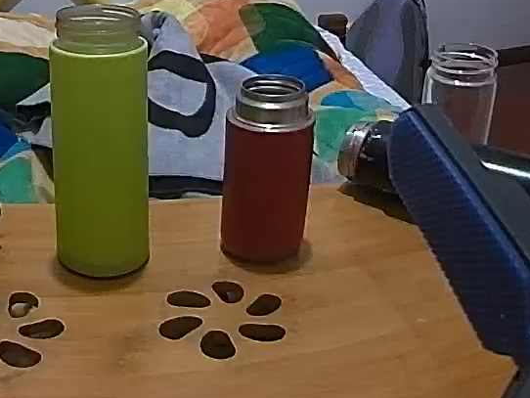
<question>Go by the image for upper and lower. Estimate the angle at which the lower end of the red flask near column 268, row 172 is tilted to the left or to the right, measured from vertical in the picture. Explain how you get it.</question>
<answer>Ends: lower column 259, row 268; upper column 273, row 75
Result: to the left by 4°</answer>
